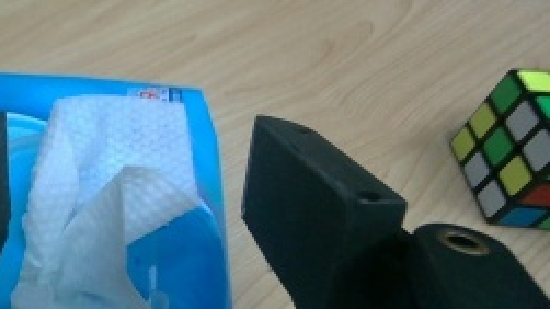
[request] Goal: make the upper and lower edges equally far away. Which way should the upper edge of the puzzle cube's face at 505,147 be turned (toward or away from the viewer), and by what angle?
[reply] Turn it toward the viewer by 6 degrees.
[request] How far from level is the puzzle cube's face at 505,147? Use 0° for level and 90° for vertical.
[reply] 88 degrees.
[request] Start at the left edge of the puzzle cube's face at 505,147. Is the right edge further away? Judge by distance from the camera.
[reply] No.
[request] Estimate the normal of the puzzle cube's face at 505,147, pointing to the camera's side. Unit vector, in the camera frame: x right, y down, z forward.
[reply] (-0.95, -0.06, -0.30)
